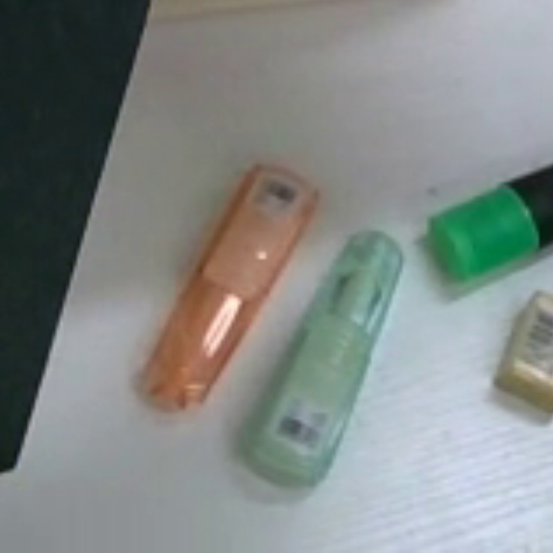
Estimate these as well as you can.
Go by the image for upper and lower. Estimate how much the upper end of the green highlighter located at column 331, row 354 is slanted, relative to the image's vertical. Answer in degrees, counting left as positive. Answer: -25
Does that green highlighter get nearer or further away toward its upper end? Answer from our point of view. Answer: further away
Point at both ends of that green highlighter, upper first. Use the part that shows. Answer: column 386, row 235 and column 272, row 481
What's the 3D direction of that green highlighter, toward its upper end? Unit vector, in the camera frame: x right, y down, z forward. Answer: [0.39, -0.75, 0.53]
